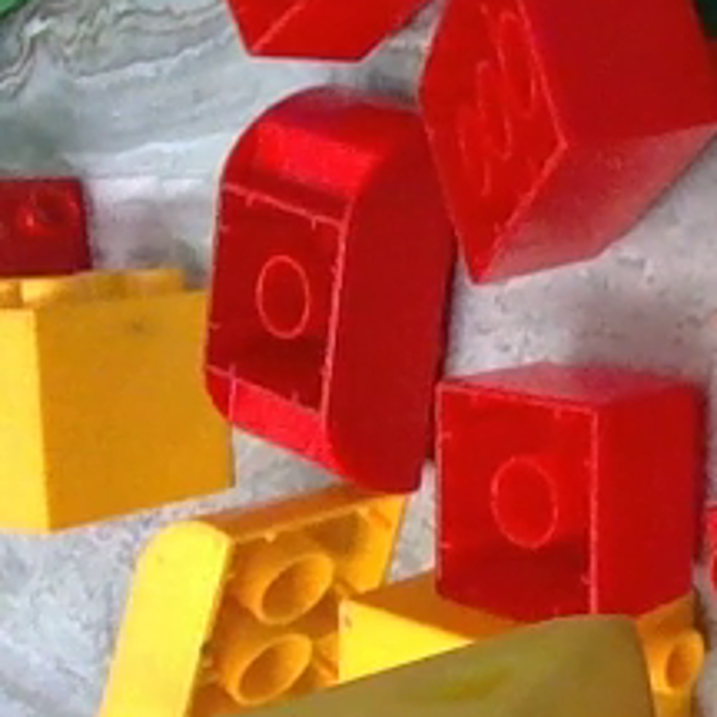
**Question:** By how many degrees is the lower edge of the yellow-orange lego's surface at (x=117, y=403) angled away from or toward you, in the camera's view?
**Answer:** away by 7 degrees

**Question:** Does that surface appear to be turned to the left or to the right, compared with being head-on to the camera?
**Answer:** right

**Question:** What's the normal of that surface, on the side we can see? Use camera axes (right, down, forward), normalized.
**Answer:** x=0.55, y=0.09, z=-0.83

